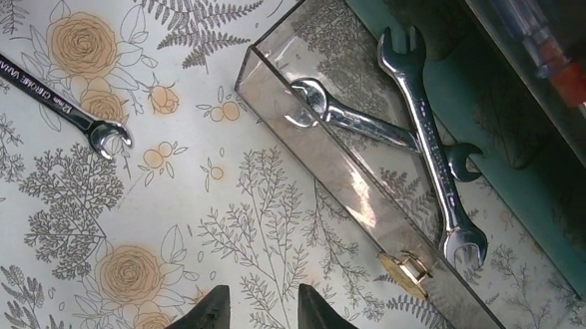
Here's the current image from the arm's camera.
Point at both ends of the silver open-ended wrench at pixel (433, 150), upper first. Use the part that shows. (393, 26) and (470, 268)
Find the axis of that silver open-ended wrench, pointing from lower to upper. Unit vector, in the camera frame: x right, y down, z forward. (-0.37, -0.93, -0.04)
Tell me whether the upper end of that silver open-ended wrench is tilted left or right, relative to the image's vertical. left
